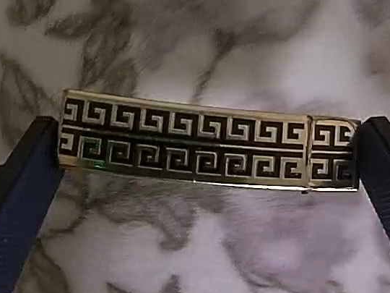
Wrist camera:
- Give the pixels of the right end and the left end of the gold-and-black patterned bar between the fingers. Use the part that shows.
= (359, 154) and (59, 127)
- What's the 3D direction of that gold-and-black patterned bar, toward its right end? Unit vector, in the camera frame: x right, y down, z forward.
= (0.99, 0.10, 0.07)
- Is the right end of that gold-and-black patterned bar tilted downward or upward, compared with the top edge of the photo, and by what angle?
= 5° down
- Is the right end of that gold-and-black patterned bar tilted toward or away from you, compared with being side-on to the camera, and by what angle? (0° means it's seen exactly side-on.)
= 6° away
